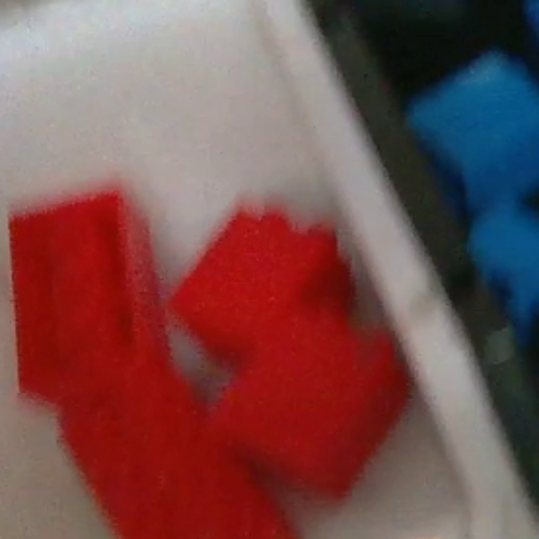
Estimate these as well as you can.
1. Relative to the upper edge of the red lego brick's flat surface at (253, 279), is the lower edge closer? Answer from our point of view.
Yes
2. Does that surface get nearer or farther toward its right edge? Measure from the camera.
Nearer
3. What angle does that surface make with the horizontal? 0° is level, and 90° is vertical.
0°
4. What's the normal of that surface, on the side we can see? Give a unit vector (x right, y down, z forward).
x=-0.31, y=-0.51, z=-0.81
